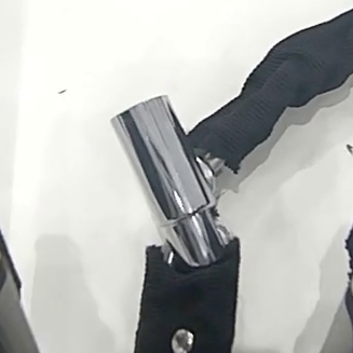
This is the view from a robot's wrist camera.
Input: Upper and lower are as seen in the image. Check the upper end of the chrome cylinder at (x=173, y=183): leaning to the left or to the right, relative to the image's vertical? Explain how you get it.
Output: Ends: upper (x=139, y=103); lower (x=208, y=264)
Result: left
